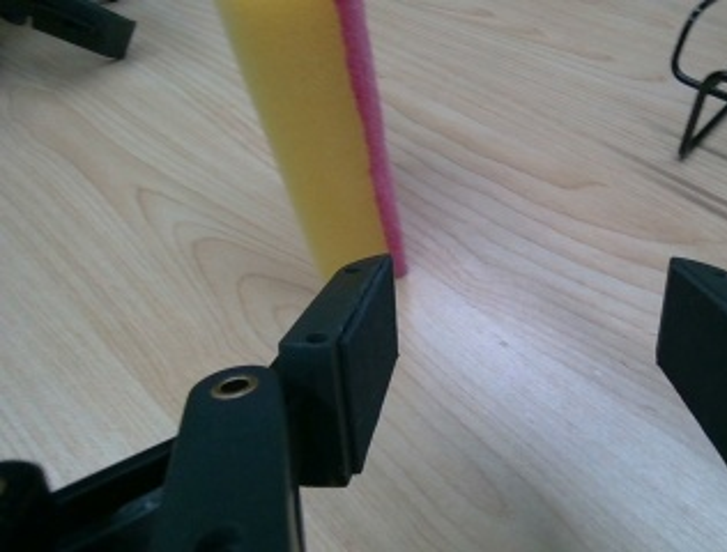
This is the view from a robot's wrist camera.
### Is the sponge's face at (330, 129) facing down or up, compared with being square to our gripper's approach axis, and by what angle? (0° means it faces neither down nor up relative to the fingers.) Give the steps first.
Normal (right, down, forward): (0.09, 0.77, -0.64)
Fingers: (0.22, -0.31, 0.92)
Result: 34° down

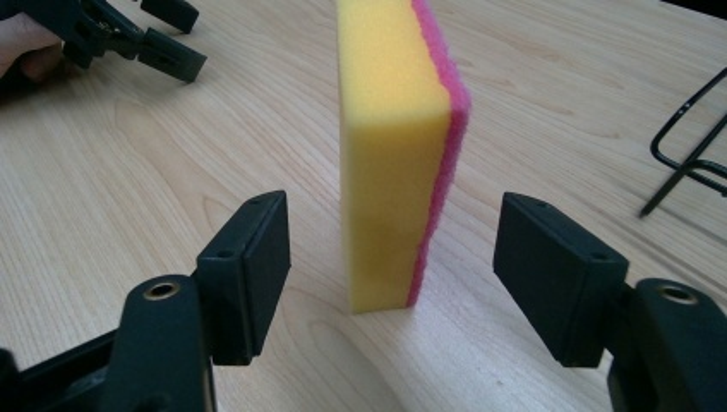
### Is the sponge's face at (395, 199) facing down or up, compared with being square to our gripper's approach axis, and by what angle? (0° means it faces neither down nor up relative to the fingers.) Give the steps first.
Normal (right, down, forward): (0.07, 0.77, -0.63)
Fingers: (-0.01, -0.31, 0.95)
Result: 33° down

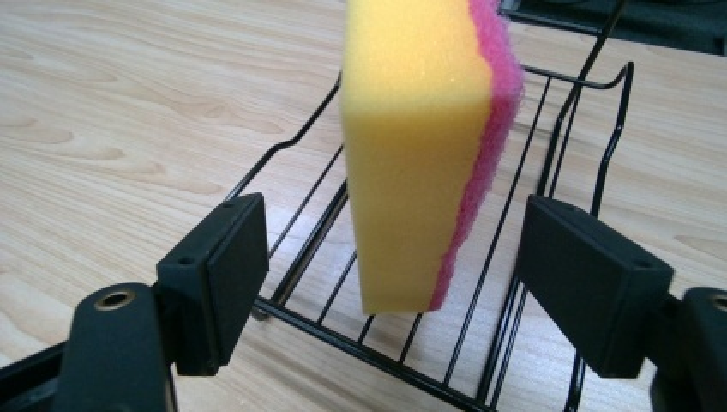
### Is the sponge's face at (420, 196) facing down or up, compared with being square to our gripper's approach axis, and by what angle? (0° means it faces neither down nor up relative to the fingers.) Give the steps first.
Normal (right, down, forward): (-0.05, 0.83, -0.56)
Fingers: (-0.01, -0.31, 0.95)
Result: 38° down

